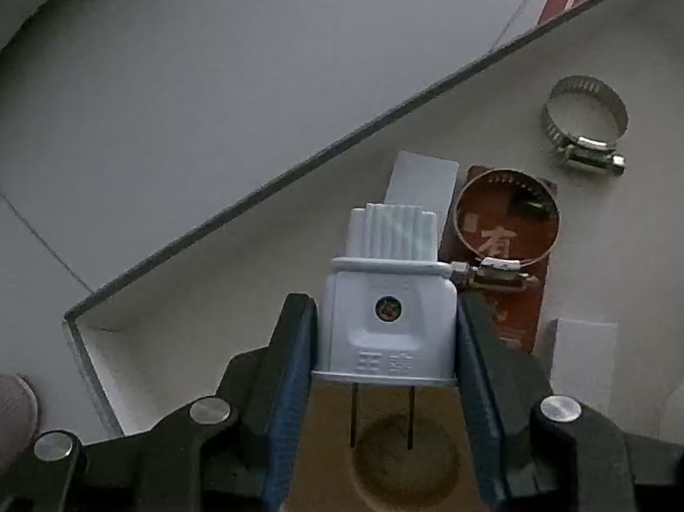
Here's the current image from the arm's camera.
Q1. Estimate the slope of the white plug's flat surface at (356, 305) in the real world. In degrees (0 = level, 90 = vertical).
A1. 5°.

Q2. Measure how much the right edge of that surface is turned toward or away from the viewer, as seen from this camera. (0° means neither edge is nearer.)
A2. 2° toward.

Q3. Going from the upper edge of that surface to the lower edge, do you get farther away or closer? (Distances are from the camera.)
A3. Closer.

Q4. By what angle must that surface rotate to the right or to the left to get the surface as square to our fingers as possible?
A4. 0°.

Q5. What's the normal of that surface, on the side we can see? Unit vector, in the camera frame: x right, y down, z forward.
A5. x=-0.06, y=-0.29, z=-0.95

